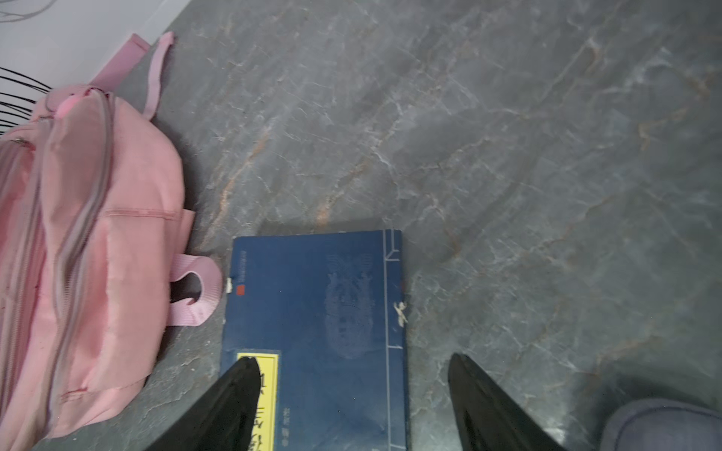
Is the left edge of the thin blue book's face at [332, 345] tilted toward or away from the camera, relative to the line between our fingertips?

away from the camera

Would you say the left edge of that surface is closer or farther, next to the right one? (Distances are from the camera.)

farther

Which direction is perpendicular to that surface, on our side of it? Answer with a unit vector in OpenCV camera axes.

x=-0.26, y=-0.19, z=-0.95

